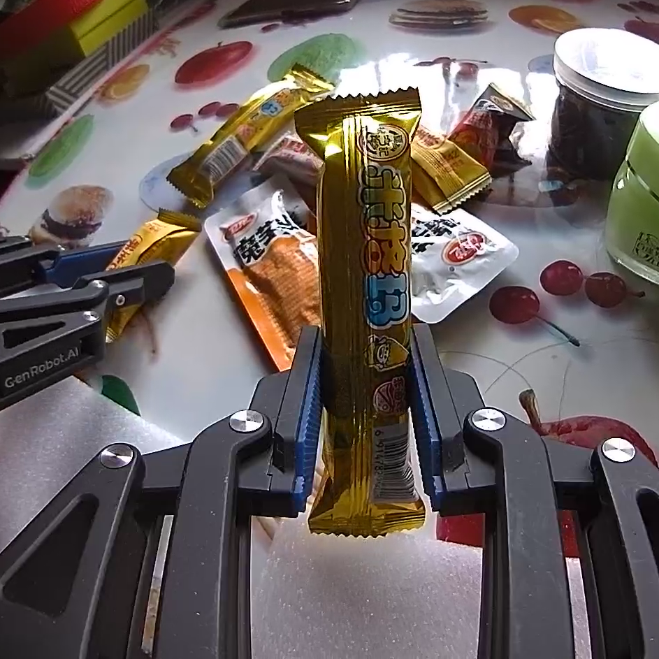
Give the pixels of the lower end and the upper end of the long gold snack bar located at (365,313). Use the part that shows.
(364,535) and (365,90)
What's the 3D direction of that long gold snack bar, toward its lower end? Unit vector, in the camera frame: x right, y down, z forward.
x=0.00, y=0.99, z=0.12
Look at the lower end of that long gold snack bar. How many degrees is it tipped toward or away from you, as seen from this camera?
away by 6°
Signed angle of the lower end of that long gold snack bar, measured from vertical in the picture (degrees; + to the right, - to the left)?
0
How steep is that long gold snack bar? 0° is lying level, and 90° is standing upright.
34°
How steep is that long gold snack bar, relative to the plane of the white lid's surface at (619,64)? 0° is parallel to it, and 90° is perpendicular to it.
32°
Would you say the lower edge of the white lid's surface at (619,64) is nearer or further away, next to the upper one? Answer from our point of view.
nearer
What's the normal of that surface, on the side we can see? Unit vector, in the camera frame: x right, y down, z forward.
x=-0.26, y=-0.44, z=-0.86
